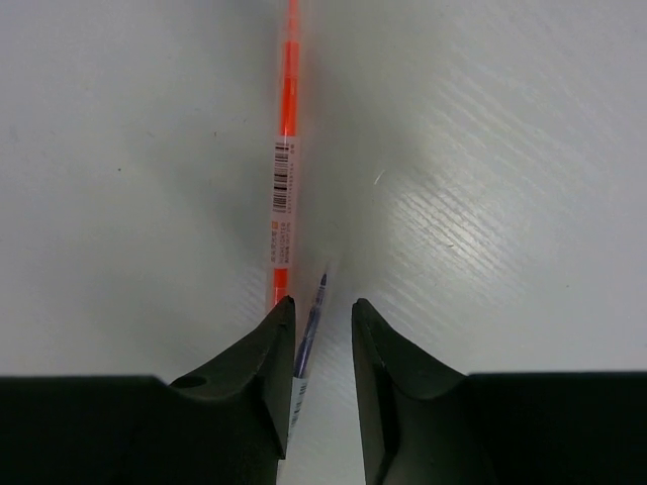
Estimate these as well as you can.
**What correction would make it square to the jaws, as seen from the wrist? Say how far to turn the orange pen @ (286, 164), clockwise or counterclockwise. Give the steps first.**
Ends: upper (294, 0); lower (279, 309)
Axis, lower to upper (right, down, forward): (0.08, -0.95, -0.29)
Fingers: (0.00, -0.75, 0.67)
Result: turn it CCW by 6°

